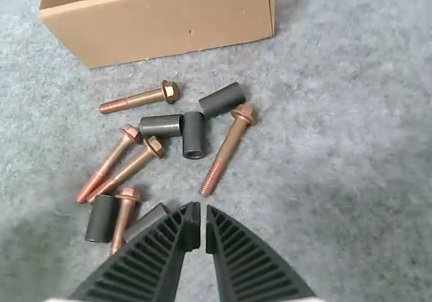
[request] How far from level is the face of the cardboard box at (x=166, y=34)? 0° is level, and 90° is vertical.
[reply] 85°.
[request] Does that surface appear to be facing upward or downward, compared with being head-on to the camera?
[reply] Down.
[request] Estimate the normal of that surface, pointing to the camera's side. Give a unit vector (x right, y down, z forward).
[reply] (-0.01, 0.95, -0.32)
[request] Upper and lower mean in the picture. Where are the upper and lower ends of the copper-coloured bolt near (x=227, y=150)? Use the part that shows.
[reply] (x=250, y=104) and (x=204, y=195)
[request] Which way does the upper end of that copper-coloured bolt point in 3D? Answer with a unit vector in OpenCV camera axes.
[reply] (0.45, -0.88, 0.18)
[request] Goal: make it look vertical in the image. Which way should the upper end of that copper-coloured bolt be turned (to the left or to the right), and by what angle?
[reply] Turn it left by 27°.
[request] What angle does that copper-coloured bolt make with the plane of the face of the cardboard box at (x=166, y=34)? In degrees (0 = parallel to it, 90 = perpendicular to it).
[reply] 63°.
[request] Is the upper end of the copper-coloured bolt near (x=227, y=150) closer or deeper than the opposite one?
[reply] Deeper.
